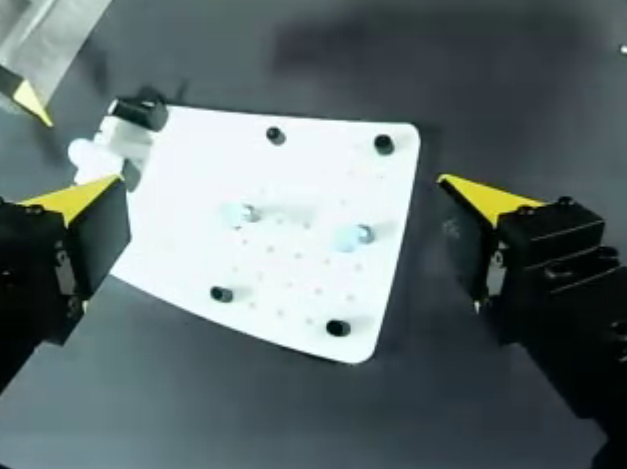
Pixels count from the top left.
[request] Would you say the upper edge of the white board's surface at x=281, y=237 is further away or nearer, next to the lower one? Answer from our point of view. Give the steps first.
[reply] Normal (right, down, forward): (-0.33, -0.25, -0.91)
Result: further away
